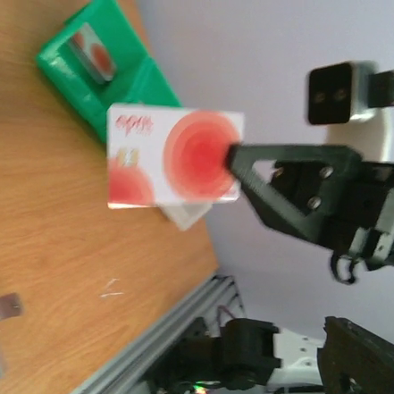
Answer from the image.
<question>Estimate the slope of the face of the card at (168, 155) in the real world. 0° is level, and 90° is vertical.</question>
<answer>43 degrees</answer>
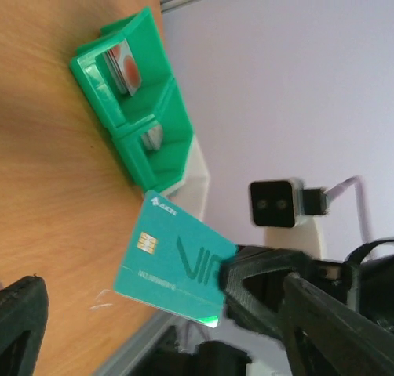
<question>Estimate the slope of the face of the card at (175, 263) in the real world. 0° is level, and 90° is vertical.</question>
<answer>27 degrees</answer>
